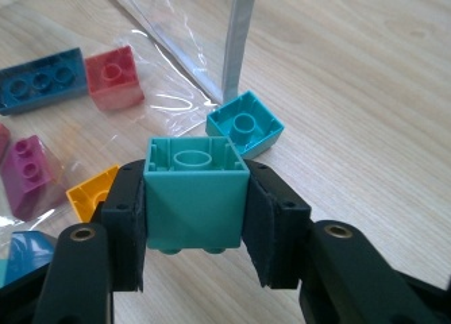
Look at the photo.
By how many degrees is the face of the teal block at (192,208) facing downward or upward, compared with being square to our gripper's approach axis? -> 2 degrees down
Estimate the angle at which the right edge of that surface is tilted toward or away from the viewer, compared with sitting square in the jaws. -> 0 degrees
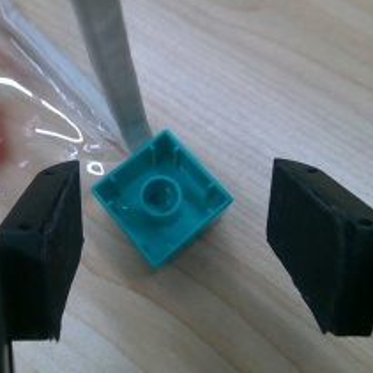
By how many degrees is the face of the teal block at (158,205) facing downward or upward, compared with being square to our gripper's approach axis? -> 39 degrees up
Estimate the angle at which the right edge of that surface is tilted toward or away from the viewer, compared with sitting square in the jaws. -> 0 degrees
